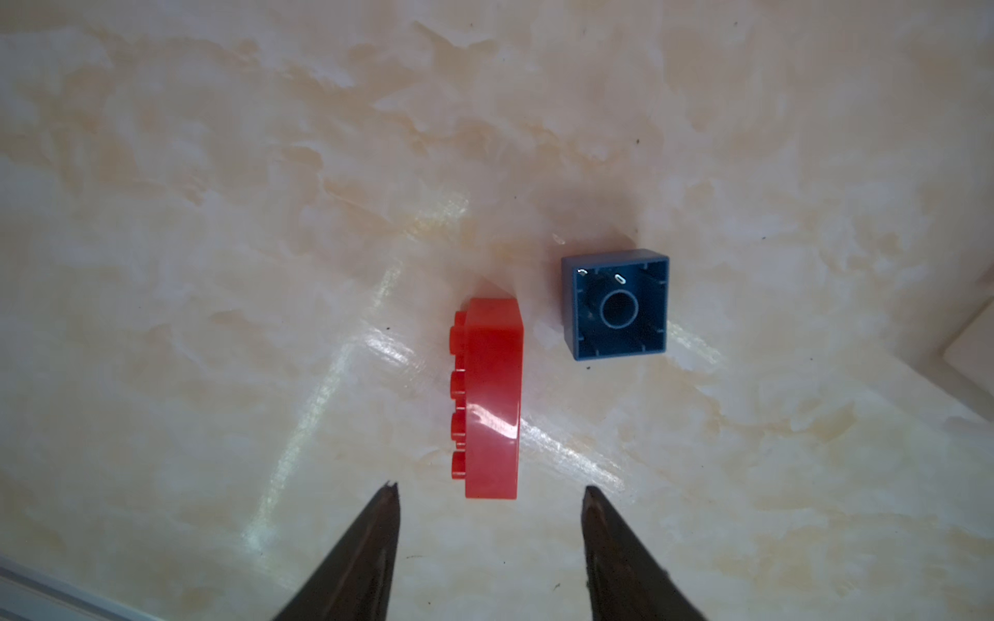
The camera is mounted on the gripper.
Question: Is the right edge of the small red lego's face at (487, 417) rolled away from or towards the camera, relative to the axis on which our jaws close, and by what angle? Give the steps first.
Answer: Normal (right, down, forward): (0.02, 0.29, -0.96)
Line between the fingertips: (1.00, 0.00, 0.03)
Result: towards by 1 degree

